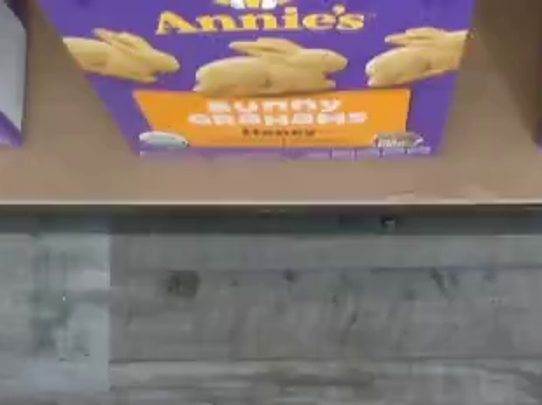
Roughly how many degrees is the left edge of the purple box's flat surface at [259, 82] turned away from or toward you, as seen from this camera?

Away by 2 deg

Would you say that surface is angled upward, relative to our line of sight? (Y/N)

N

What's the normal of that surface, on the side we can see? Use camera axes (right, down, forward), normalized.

x=-0.01, y=0.97, z=-0.26

